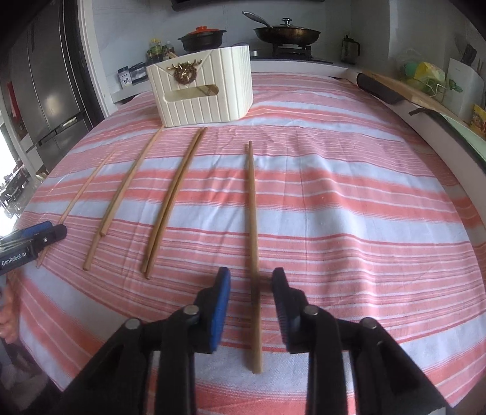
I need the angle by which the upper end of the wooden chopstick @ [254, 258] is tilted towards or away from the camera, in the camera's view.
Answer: away from the camera by 40 degrees
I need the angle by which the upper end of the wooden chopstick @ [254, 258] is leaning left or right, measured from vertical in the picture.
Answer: left by 2 degrees
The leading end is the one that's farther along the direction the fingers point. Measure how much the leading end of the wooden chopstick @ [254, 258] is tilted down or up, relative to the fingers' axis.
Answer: up by 37 degrees
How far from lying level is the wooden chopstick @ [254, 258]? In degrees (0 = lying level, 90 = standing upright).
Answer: 0 degrees
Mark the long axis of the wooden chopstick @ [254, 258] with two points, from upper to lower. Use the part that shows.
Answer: [250, 140] and [257, 373]
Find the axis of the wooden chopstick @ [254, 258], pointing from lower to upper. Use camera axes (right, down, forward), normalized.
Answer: [0.01, -0.74, 0.67]
